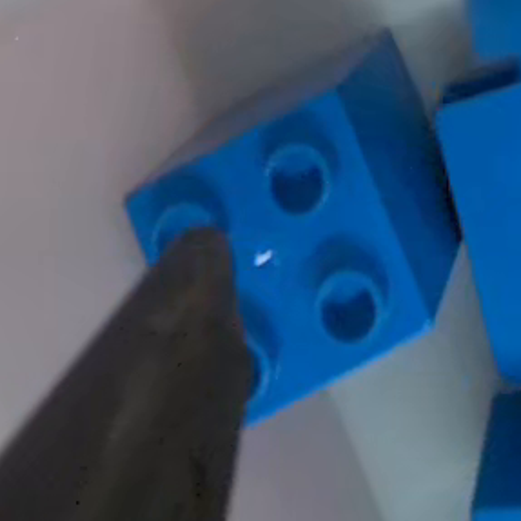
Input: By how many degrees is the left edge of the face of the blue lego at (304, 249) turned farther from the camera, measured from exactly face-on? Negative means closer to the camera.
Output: 14
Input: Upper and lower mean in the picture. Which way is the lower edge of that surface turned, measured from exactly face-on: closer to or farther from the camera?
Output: farther from the camera
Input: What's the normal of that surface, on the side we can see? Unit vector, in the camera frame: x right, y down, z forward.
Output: (-0.26, 0.31, -0.92)
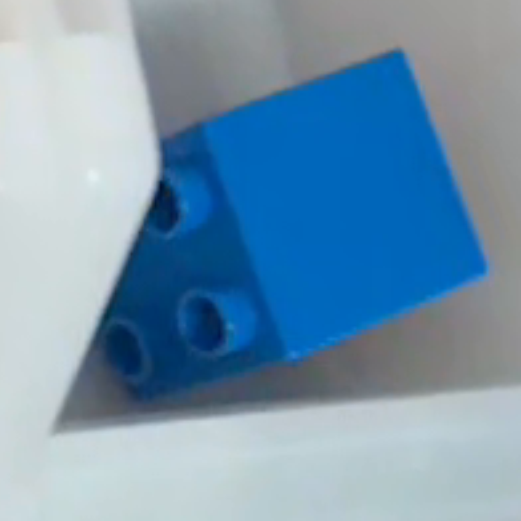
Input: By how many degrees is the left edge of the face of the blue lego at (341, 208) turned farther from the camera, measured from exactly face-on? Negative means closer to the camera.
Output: -44
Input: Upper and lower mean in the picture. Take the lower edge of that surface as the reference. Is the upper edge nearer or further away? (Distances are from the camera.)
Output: further away
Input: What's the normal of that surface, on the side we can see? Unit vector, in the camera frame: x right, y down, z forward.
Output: (0.64, -0.24, -0.73)
